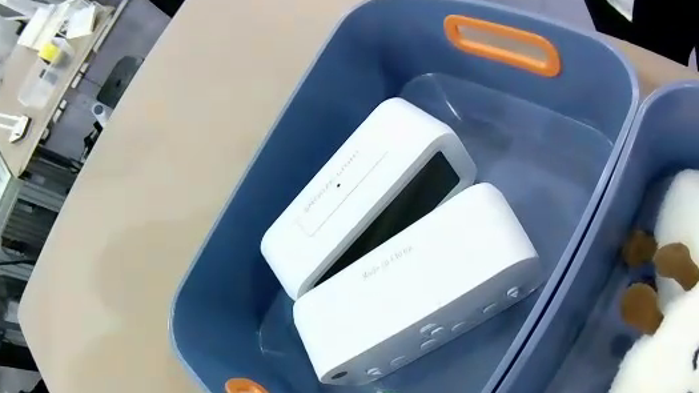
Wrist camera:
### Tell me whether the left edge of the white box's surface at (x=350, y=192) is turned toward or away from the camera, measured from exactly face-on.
away

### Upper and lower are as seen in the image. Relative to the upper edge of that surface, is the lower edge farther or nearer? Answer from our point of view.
nearer

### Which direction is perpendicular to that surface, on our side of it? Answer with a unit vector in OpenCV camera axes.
(-0.47, -0.36, -0.81)

